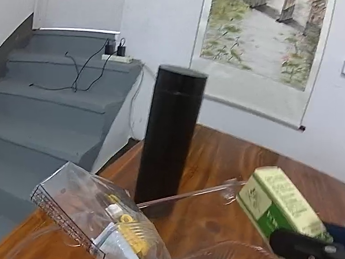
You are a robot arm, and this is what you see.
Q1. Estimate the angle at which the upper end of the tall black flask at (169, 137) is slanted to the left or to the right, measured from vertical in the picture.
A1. Right by 14 degrees.

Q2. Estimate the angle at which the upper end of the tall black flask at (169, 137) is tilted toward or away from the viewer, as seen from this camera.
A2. Toward by 22 degrees.

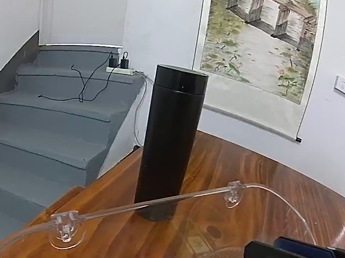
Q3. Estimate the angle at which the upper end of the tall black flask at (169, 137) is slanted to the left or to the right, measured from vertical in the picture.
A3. Right by 13 degrees.

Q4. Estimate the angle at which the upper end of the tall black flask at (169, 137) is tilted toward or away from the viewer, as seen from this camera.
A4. Toward by 20 degrees.

